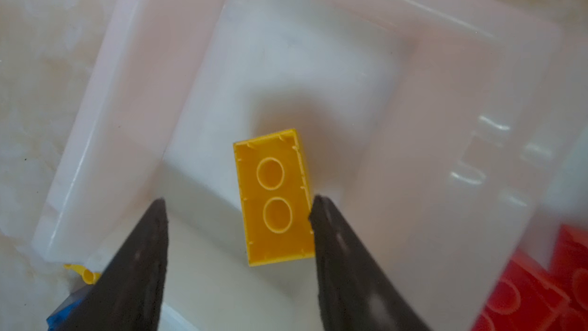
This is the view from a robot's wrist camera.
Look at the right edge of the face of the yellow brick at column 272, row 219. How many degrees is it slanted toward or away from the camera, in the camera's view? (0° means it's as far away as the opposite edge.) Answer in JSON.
{"direction": "toward", "degrees": 7}
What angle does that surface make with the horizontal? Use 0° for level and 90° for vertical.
24°.
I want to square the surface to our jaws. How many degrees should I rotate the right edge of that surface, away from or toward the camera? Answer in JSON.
{"turn": "away", "degrees": 13}
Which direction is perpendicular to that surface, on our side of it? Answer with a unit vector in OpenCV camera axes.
(-0.06, -0.05, -1.00)
